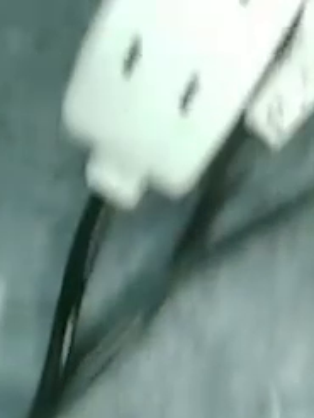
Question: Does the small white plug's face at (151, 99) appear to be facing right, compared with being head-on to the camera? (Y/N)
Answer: N

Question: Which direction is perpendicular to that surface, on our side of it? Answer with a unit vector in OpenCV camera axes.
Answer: x=-0.17, y=0.24, z=-0.96

